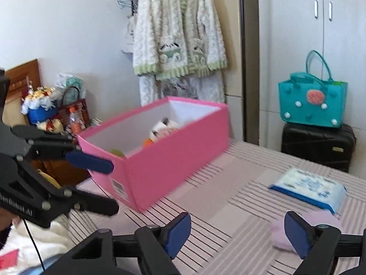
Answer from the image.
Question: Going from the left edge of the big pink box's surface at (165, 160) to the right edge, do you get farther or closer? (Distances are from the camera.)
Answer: Farther.

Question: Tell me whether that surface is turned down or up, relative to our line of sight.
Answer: Down.

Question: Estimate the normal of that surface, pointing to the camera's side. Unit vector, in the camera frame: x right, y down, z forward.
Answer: x=0.73, y=0.20, z=-0.65

